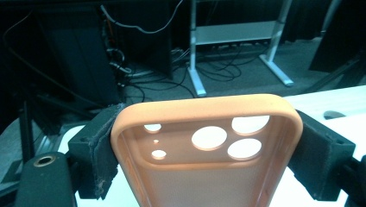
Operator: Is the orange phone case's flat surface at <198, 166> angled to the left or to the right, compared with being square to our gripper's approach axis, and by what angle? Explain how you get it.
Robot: Normal (right, down, forward): x=-0.01, y=0.54, z=-0.84
Fingers: x=0.00, y=-0.30, z=0.95
Result: 0°
